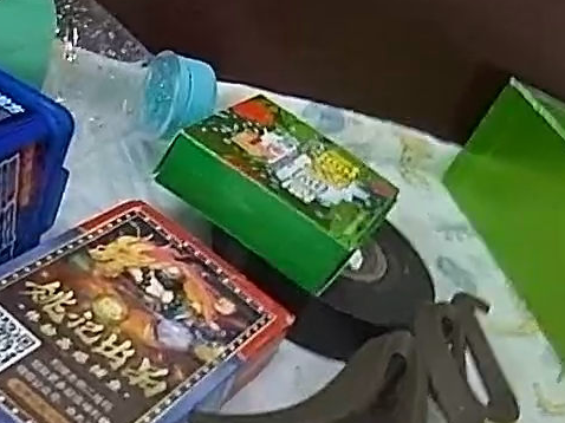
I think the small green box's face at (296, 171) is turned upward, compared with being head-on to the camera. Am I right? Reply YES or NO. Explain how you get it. Normal (right, down, forward): x=0.45, y=-0.76, z=-0.47
Result: YES
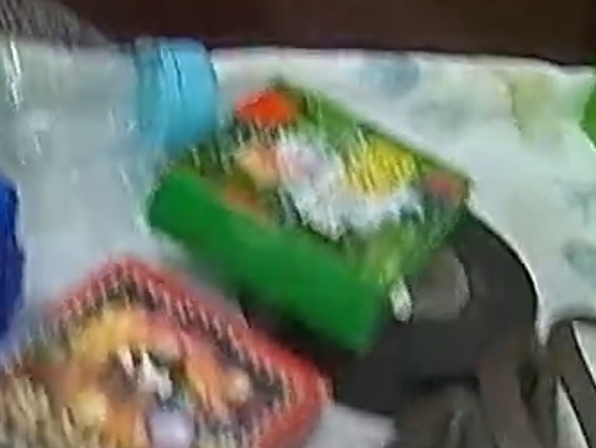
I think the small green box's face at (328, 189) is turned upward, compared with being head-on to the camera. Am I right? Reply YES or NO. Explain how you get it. Normal (right, down, forward): x=0.25, y=-0.77, z=-0.59
Result: YES
